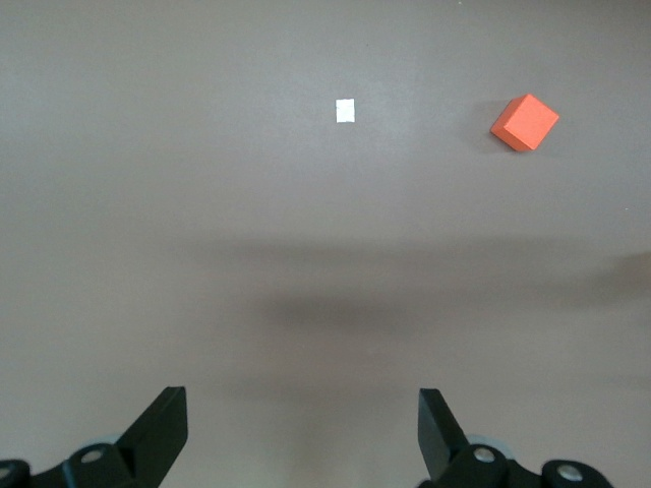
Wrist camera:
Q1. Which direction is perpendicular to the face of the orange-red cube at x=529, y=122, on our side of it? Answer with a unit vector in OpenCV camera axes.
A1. (-0.08, 0.20, -0.98)

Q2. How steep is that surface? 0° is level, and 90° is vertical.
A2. 2 degrees

